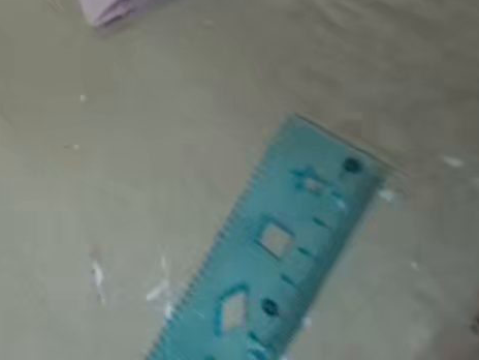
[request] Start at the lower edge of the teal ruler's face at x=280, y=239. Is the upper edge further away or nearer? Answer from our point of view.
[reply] Further away
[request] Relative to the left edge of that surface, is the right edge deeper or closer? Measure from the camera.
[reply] Closer
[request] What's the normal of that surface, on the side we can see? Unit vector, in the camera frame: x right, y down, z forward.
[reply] (-0.49, -0.39, -0.78)
